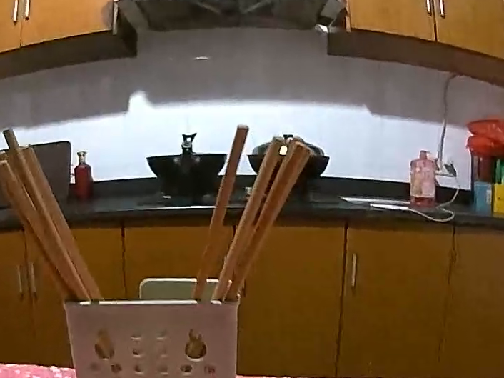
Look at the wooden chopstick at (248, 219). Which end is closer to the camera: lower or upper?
Upper.
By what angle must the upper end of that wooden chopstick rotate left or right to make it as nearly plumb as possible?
Turn it 20 degrees left.
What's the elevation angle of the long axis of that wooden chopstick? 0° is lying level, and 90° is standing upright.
64 degrees.
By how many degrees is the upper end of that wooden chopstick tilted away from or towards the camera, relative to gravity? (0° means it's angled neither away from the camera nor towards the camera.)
17 degrees towards.
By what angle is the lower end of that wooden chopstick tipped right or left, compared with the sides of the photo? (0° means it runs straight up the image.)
22 degrees left.
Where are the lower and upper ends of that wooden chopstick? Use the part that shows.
(215, 300) and (281, 138)
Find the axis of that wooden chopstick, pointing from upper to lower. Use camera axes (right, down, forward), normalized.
(-0.35, 0.89, 0.28)
